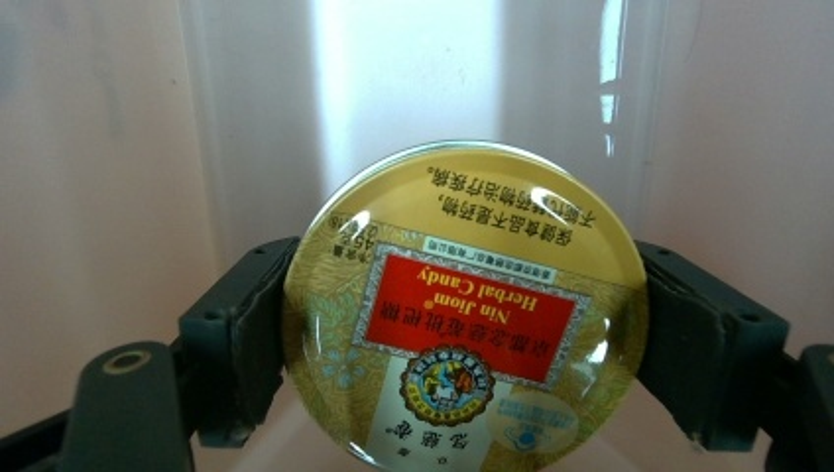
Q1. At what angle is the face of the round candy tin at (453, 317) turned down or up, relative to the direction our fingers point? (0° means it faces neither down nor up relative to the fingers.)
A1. 5° up

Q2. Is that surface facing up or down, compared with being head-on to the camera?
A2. down

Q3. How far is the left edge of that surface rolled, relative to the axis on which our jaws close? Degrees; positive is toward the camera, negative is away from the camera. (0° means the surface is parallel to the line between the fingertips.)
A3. -1

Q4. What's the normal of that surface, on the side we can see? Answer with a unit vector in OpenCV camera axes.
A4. (0.00, 0.23, -0.97)

